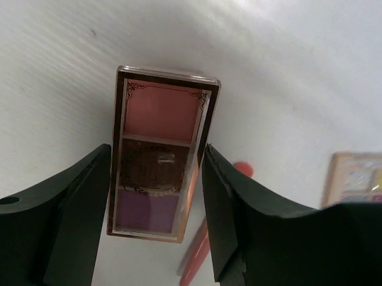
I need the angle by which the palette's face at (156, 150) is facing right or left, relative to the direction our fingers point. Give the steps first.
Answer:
Normal (right, down, forward): (0.09, 0.49, -0.87)
Fingers: (-0.04, -0.82, 0.57)
Result: 1° right
